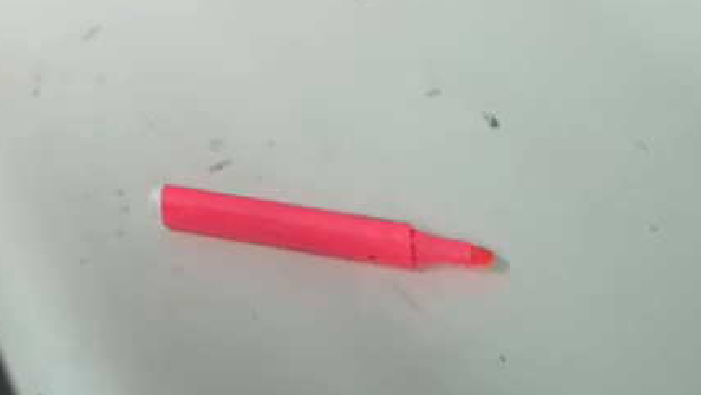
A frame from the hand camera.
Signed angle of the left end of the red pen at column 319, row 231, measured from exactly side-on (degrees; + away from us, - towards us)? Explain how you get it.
Ends: left column 160, row 205; right column 496, row 260
Axis, right to left (right, down, forward): [-1.00, -0.06, 0.08]
Result: 6
